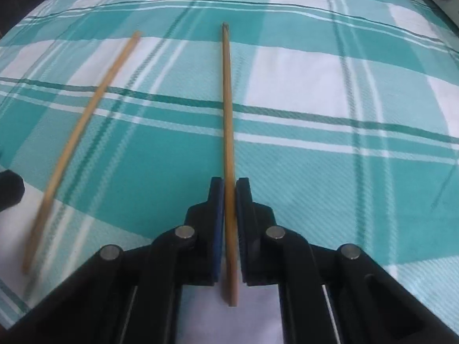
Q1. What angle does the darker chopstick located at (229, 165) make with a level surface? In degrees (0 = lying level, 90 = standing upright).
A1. 1 degree

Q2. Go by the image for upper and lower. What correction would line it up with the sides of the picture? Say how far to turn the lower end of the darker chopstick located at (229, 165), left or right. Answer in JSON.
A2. {"turn": "left", "degrees": 2}

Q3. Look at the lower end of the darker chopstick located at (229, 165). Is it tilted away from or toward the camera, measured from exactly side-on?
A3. toward

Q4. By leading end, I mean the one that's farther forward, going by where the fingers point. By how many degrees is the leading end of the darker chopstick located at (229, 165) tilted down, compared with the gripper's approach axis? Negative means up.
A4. -36

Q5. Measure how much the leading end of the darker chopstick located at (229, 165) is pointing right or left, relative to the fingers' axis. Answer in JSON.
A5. {"direction": "left", "degrees": 2}

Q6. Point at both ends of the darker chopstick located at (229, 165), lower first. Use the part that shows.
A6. (233, 306) and (225, 23)

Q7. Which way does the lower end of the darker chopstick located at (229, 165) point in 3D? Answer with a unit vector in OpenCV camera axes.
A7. [0.02, 0.89, -0.45]

